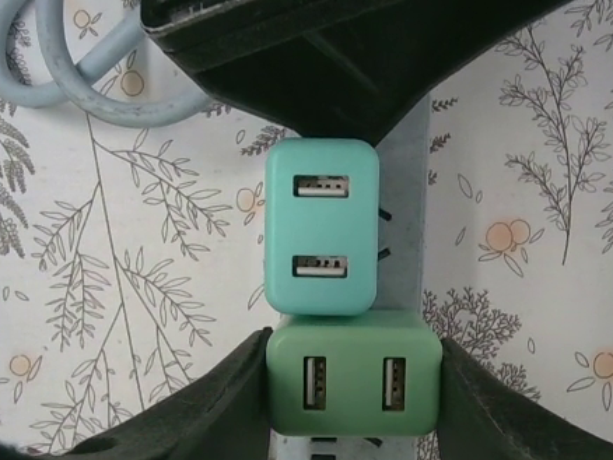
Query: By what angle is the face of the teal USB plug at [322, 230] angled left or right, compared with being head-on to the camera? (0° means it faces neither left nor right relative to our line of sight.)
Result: Left by 3°
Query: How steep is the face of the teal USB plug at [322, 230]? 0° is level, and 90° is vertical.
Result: 1°
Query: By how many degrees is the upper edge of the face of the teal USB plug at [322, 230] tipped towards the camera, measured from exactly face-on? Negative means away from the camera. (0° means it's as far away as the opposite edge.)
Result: -2
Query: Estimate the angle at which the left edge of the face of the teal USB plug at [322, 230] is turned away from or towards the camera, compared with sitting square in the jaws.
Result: Towards by 2°
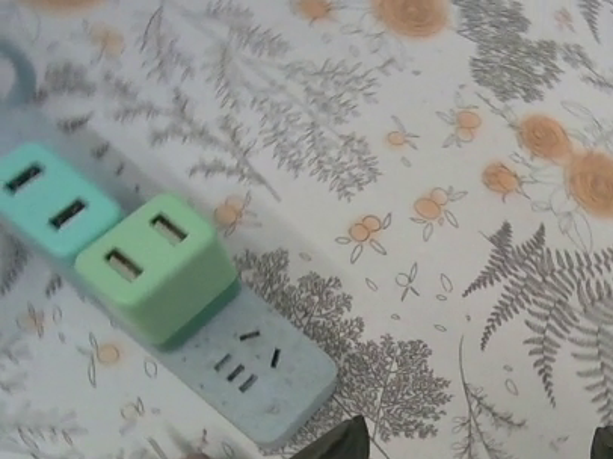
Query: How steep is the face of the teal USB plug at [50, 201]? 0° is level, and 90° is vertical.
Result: 2°
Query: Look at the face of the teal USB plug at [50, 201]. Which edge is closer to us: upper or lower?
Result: Lower
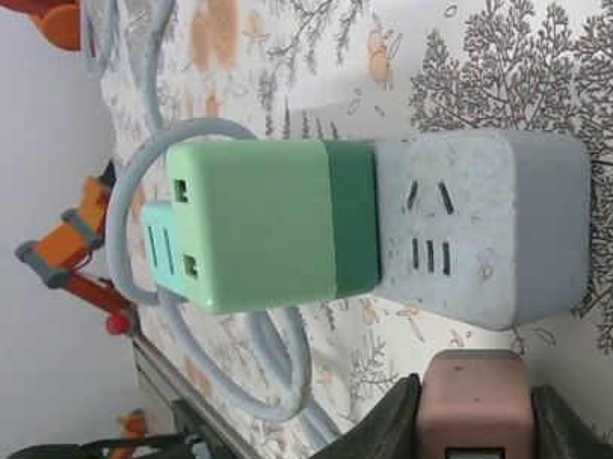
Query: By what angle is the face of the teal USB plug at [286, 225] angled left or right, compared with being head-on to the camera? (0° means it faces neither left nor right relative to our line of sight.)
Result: Right by 20°
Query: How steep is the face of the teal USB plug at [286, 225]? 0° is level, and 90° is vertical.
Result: 88°
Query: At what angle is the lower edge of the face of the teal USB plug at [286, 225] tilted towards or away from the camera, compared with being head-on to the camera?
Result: Away by 4°
